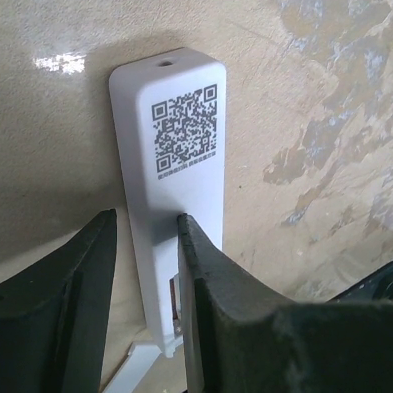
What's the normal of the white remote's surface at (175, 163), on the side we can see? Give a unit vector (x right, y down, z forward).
[0.61, 0.52, -0.60]
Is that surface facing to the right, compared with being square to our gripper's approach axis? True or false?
True
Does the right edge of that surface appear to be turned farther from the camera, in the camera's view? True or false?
True
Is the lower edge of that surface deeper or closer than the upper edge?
Deeper
